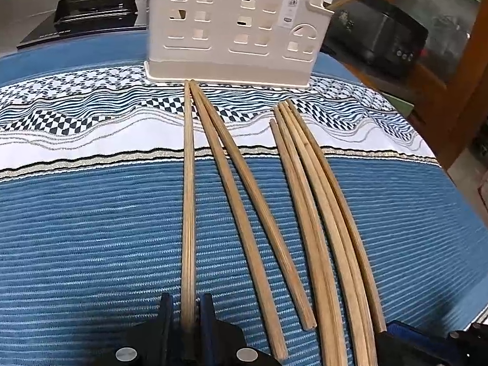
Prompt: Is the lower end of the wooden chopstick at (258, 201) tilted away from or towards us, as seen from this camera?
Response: Towards us

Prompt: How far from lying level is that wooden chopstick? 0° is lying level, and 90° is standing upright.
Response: 1 degree

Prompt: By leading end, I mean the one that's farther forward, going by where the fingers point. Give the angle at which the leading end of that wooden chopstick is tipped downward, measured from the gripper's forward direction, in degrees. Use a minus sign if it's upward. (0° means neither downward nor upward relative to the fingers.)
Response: -45

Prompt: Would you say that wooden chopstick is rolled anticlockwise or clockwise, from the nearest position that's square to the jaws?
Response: Anticlockwise

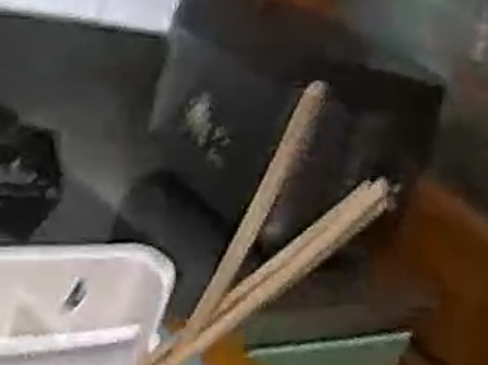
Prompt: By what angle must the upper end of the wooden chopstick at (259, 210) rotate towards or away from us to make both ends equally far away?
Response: Turn it 7 degrees away from us

